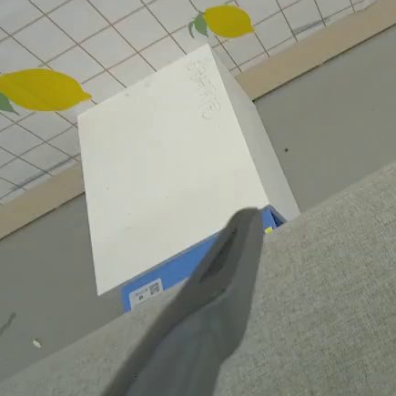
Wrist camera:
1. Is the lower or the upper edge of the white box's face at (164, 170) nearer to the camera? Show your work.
Normal (right, down, forward): x=-0.52, y=-0.38, z=-0.76
Result: Lower.
